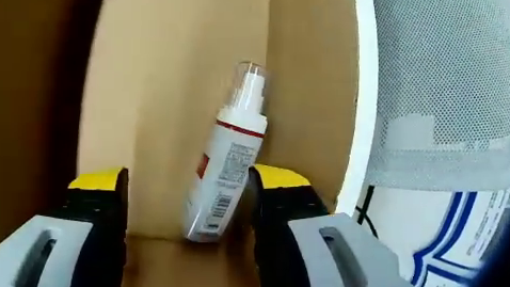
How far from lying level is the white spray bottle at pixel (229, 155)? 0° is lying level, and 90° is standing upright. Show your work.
Ends: lower (196, 243); upper (255, 63)
Axis, upper to lower (right, down, forward): (-0.28, 0.96, 0.05)
Up: (0.42, 0.21, -0.88)
Result: 2 degrees
